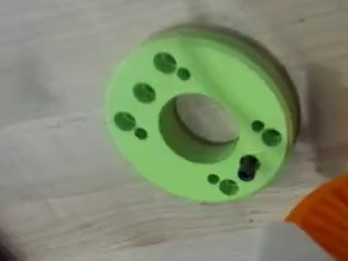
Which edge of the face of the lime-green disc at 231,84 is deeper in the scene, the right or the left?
The left edge.

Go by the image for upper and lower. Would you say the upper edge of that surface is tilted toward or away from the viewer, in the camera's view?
Toward the viewer.

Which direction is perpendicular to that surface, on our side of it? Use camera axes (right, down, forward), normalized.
[-0.33, 0.45, -0.83]

